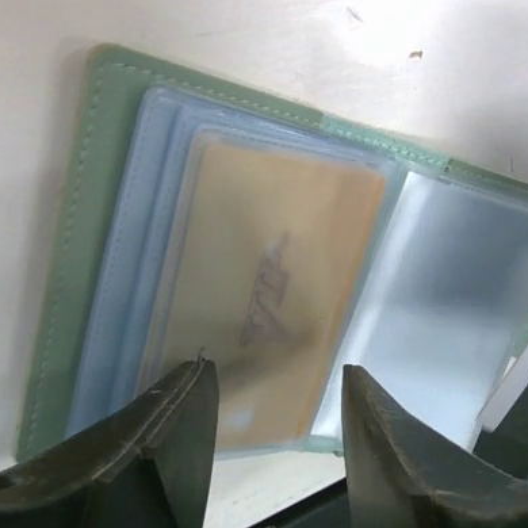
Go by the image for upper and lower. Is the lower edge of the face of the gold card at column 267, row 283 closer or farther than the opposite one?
farther

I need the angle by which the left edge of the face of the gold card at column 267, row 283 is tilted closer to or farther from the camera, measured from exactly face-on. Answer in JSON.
{"direction": "closer", "degrees": 27}

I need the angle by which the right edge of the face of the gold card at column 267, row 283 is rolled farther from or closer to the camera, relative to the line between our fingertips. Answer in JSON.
{"direction": "farther", "degrees": 28}

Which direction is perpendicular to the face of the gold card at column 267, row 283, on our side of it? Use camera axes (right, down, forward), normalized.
[0.41, 0.36, -0.84]

